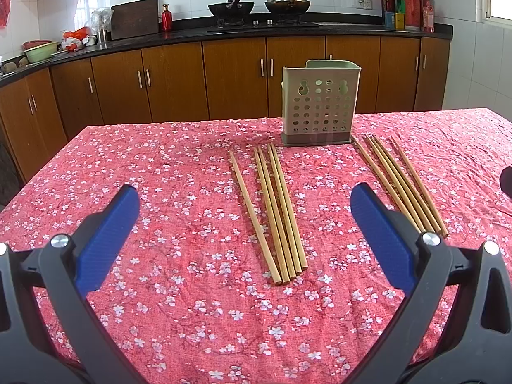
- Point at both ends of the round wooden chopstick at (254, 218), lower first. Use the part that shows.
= (279, 284) and (230, 151)
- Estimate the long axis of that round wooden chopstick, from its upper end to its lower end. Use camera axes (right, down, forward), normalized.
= [0.25, 0.61, -0.75]
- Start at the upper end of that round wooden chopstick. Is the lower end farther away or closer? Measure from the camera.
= closer
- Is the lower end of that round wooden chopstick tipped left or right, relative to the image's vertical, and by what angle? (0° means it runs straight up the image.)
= right by 20 deg
